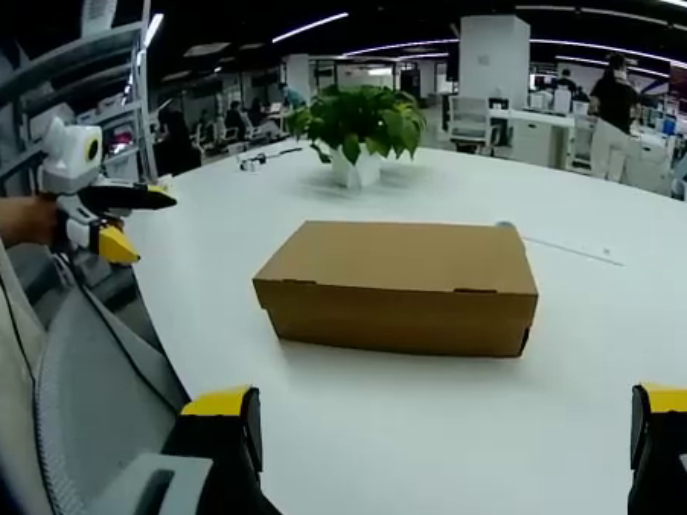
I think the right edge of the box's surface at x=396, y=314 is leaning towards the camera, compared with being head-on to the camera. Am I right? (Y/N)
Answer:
Y
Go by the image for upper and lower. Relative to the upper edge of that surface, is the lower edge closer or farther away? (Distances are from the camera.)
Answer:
farther away
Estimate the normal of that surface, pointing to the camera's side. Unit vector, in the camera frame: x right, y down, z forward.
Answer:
(-0.31, 0.53, -0.79)
